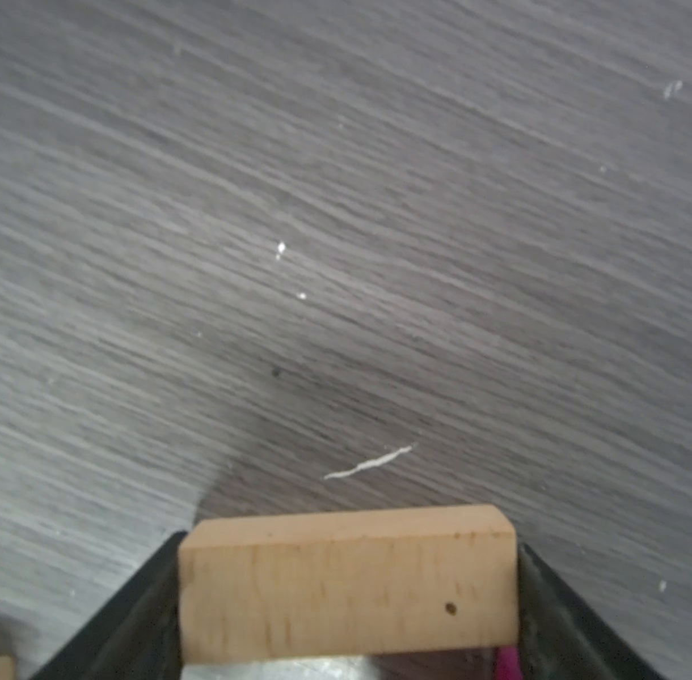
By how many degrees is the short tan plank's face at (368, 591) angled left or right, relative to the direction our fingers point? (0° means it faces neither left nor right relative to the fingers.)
3° right.

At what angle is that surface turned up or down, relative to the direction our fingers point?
30° up.

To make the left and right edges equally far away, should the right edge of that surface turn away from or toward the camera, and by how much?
Turn it 5° toward the camera.

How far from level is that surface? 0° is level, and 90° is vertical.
3°.

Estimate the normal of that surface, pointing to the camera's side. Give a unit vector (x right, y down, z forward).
[0.02, -0.06, -1.00]

